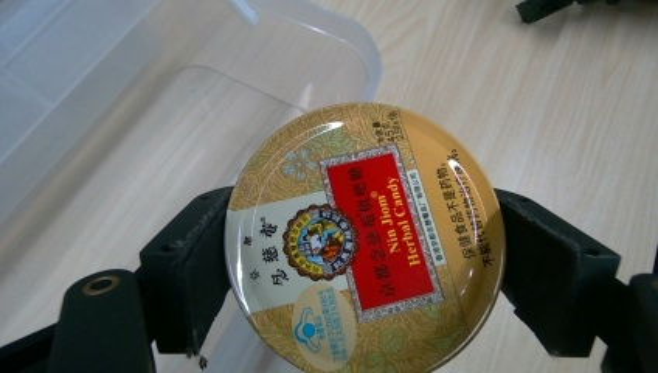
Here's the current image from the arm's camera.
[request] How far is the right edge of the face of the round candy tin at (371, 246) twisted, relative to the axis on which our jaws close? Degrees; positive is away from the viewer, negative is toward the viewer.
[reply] 1
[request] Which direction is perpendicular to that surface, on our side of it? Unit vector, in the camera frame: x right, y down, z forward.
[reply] [0.02, -0.18, -0.98]
